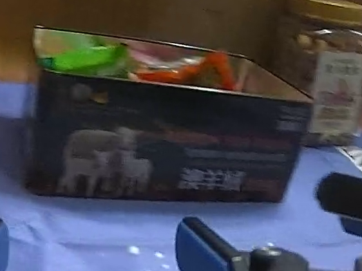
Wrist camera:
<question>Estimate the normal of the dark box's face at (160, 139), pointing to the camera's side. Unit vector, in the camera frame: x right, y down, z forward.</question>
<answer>(0.35, 0.41, -0.84)</answer>
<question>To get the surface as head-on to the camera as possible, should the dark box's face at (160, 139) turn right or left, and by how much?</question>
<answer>Turn it left by 20 deg</answer>
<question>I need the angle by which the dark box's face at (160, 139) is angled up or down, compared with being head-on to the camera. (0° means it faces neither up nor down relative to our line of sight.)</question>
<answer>Down by 26 deg</answer>
